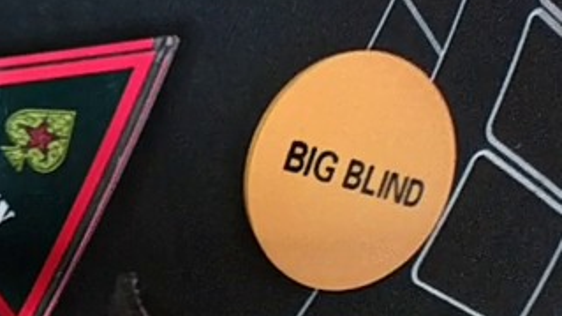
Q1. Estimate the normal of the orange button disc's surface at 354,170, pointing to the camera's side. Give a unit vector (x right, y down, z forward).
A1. (0.33, 0.19, -0.93)

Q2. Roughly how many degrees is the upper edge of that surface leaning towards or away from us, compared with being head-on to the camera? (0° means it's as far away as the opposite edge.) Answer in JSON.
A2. {"direction": "towards", "degrees": 13}

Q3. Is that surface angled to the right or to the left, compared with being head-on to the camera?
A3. right

